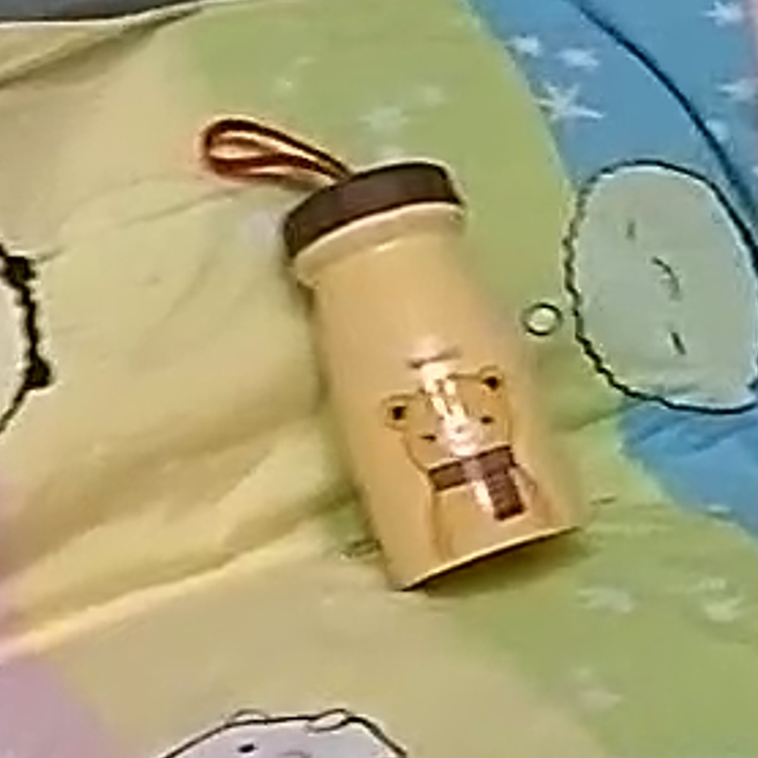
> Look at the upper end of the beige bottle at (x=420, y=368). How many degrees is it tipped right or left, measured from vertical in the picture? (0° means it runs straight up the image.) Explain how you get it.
Ends: upper (x=353, y=169); lower (x=485, y=569)
Result: left by 18°
